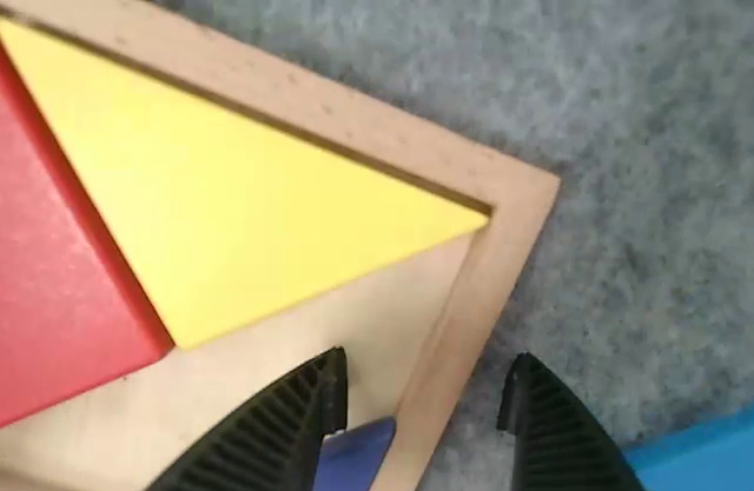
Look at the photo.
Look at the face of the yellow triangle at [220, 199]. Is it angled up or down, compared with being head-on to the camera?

down

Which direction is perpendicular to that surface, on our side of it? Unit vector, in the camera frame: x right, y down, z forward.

x=0.00, y=0.25, z=-0.97

